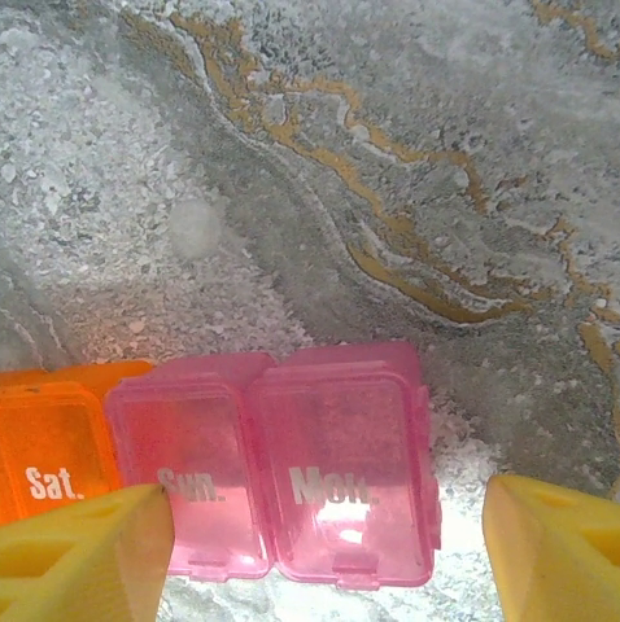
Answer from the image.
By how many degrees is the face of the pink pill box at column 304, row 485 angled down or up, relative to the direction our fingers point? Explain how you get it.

Normal (right, down, forward): x=-0.28, y=0.18, z=-0.94
Fingers: x=0.02, y=-0.43, z=0.90
Result: 15 degrees up

